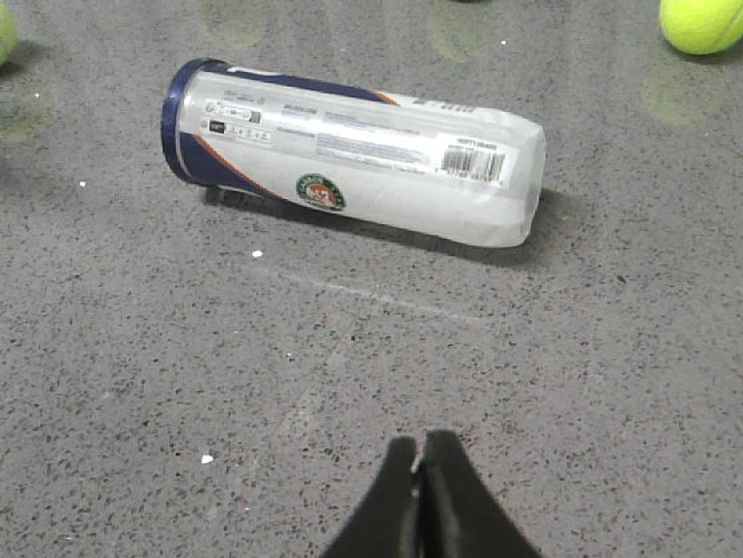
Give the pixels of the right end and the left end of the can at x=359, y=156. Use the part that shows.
x=540, y=193 and x=162, y=114

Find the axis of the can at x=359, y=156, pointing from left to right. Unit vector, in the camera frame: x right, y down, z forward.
x=0.92, y=0.23, z=-0.31

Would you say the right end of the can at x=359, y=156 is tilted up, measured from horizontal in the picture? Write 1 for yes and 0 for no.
0

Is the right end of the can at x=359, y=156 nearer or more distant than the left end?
Nearer.

